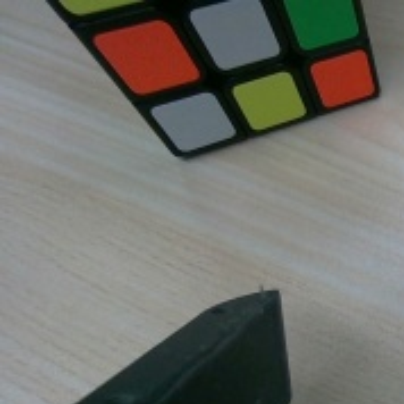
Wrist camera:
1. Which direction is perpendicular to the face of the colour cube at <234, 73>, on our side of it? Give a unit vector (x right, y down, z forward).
[0.13, 0.72, -0.68]
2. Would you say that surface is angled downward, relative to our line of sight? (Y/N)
Y
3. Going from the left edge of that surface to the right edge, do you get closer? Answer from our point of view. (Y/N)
N
